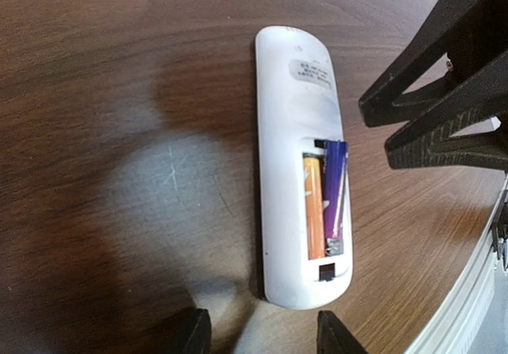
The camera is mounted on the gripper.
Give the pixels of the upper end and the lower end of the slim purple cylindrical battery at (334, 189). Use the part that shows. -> (336, 141) and (331, 238)
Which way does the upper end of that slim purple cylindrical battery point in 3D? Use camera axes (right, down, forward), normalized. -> x=0.06, y=-0.99, z=0.09
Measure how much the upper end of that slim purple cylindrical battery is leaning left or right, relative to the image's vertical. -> Right by 3 deg
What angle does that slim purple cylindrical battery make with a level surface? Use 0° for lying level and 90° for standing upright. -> 7 deg
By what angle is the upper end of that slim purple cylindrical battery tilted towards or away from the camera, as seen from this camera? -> Away from the camera by 3 deg
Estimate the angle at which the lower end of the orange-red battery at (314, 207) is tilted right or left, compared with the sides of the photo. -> Right by 3 deg
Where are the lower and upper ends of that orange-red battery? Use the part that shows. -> (316, 259) and (311, 156)
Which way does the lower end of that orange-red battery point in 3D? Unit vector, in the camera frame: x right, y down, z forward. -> x=0.03, y=0.98, z=-0.18
